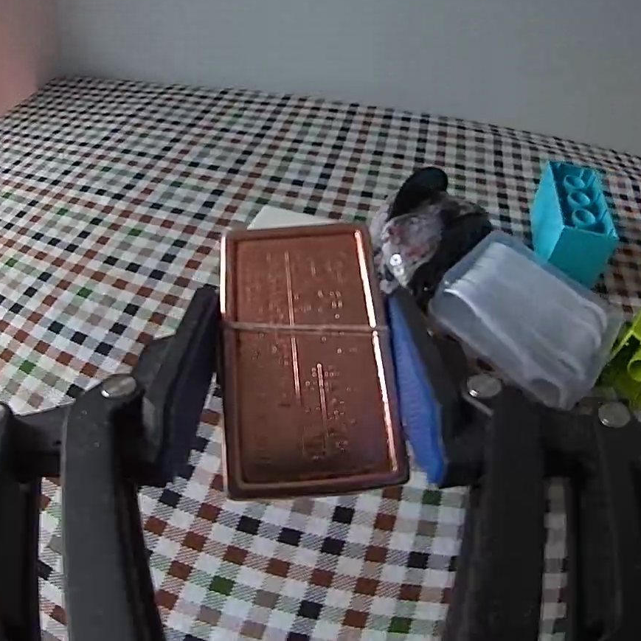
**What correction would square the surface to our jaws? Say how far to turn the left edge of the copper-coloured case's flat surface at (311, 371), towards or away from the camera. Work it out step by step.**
Normal (right, down, forward): (0.02, -0.37, -0.93)
Line between the fingertips: (1.00, 0.00, 0.05)
Result: turn it towards the camera by 2 degrees

